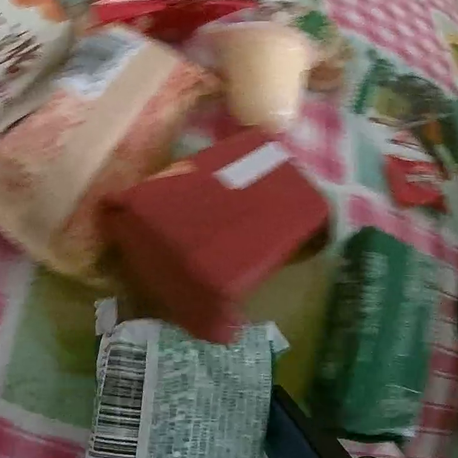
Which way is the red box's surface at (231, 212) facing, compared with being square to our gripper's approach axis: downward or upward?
Up

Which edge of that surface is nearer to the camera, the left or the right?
Left

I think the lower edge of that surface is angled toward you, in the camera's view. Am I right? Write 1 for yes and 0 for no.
1

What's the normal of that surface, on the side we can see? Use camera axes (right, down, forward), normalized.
[0.35, -0.52, -0.78]

